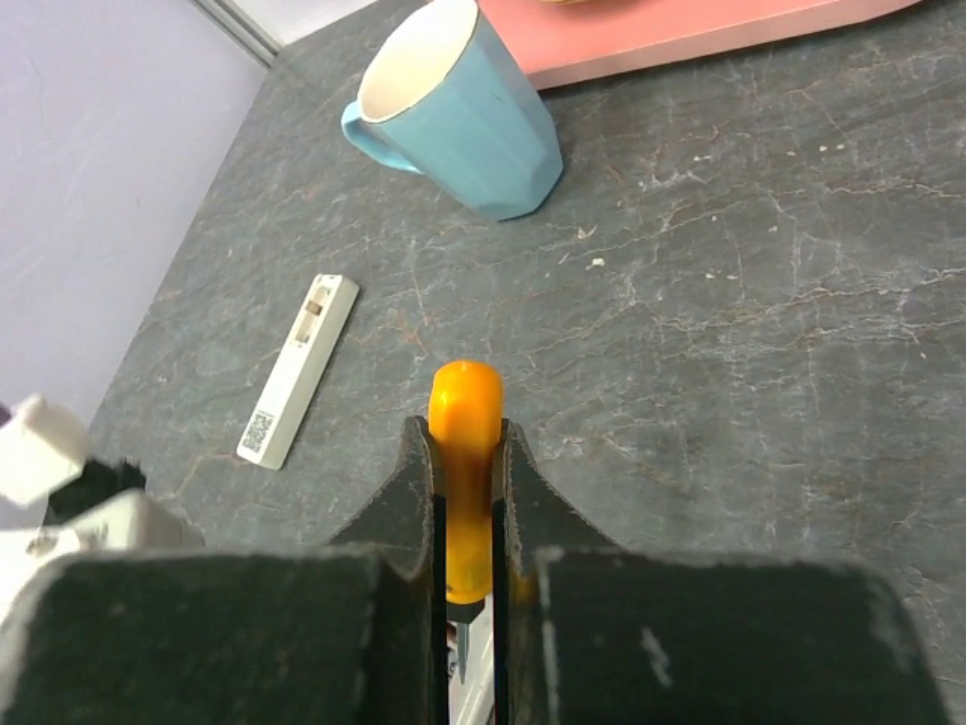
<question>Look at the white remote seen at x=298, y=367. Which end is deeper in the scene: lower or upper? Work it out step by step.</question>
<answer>Ends: lower x=258, y=463; upper x=338, y=274
Axis, upper to lower (right, down, forward): (-0.30, 0.91, -0.28)
Result: The upper end.</answer>
